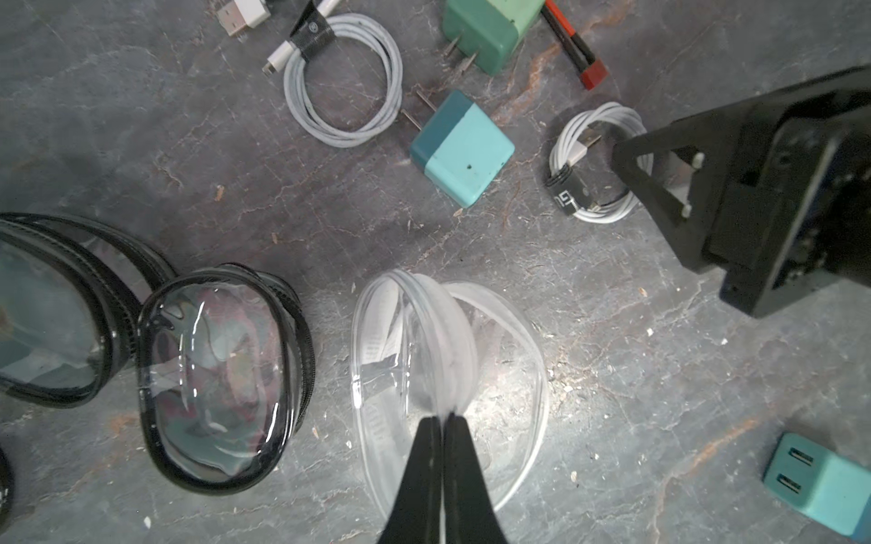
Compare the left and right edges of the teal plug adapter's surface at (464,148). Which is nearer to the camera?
left
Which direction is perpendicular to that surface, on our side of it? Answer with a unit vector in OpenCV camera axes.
[0.10, 0.09, -0.99]
